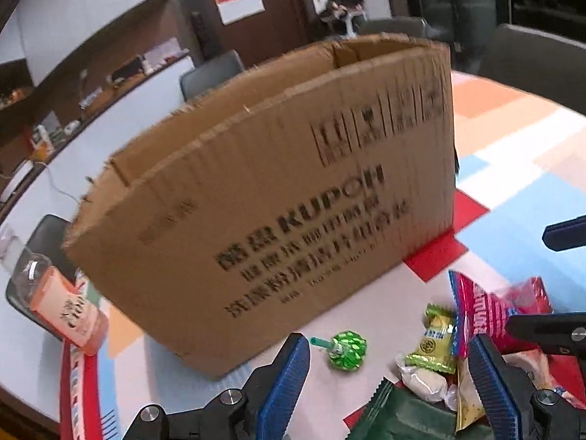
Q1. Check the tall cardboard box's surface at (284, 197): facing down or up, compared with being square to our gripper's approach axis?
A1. Down.

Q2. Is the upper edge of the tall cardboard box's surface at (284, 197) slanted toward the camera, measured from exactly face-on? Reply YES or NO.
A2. YES

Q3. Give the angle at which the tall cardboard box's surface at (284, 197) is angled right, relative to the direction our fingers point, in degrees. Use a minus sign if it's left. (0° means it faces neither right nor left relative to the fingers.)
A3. 38

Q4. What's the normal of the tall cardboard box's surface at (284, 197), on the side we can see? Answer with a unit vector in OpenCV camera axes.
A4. x=0.35, y=0.50, z=-0.80

